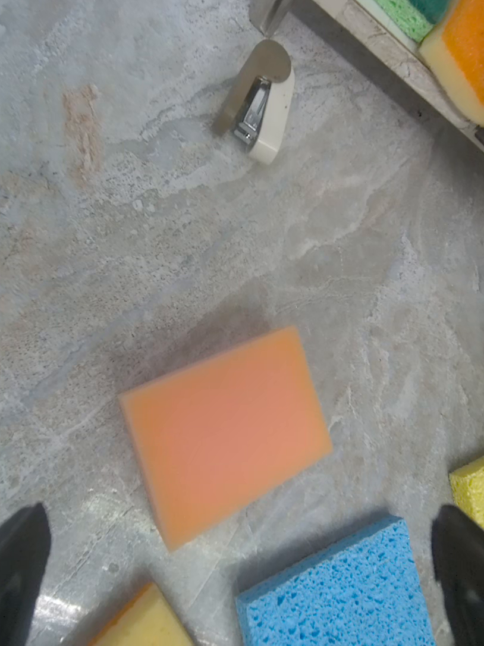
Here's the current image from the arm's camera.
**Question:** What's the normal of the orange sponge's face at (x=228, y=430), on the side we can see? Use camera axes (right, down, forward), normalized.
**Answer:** [0.40, -0.11, -0.91]

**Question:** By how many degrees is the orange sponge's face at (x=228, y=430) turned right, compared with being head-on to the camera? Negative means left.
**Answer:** 22

